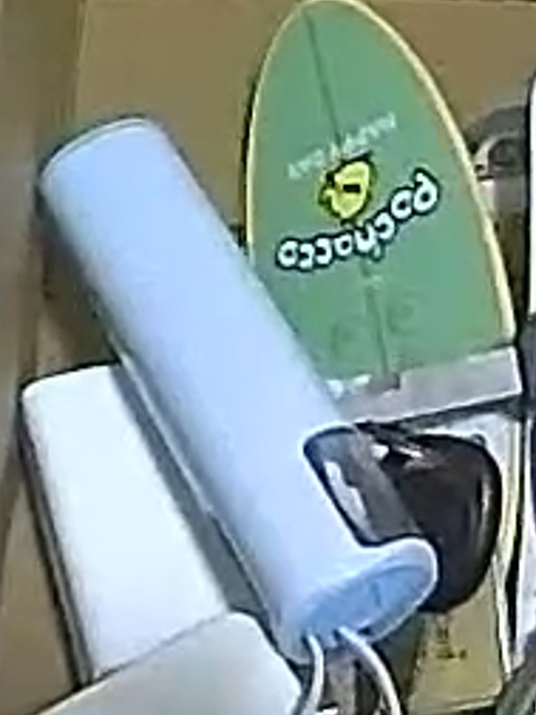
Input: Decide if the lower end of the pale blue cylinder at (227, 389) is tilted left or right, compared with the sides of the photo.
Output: right
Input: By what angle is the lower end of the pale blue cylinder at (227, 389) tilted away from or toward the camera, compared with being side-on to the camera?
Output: 34 deg toward
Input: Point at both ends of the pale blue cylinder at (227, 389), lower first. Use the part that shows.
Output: (362, 648) and (90, 130)
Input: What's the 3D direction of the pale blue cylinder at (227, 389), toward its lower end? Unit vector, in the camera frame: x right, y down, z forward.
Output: [0.41, 0.73, -0.54]
